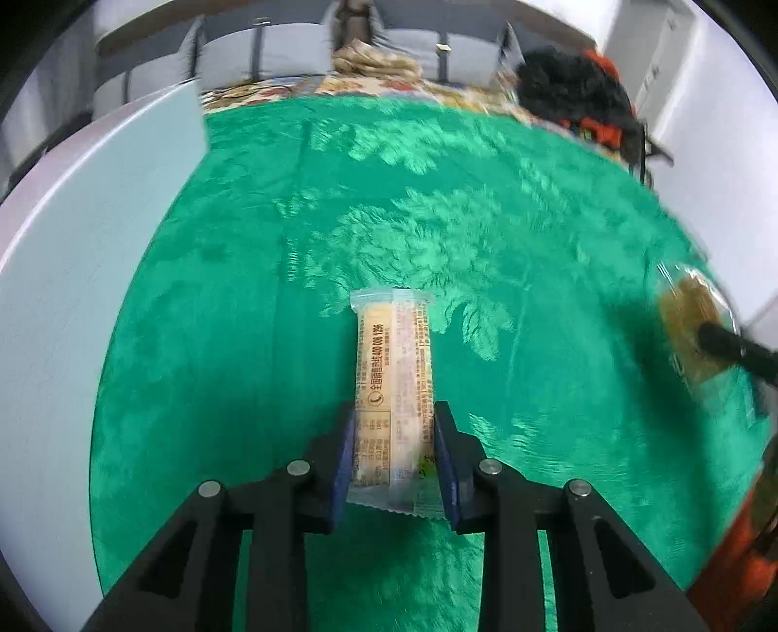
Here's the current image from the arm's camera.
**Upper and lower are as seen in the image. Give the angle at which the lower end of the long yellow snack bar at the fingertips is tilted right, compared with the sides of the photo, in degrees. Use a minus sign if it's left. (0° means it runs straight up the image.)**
-3

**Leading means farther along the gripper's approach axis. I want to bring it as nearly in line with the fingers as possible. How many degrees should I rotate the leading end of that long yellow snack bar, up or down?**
Turn it down by 43 degrees.

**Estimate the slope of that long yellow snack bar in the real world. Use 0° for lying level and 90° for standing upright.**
1 degree.

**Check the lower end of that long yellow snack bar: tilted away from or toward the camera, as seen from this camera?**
Toward.

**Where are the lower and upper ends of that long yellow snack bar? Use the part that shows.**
[386, 518] and [397, 288]

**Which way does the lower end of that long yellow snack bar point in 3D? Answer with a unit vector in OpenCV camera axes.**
(-0.05, 0.82, -0.58)

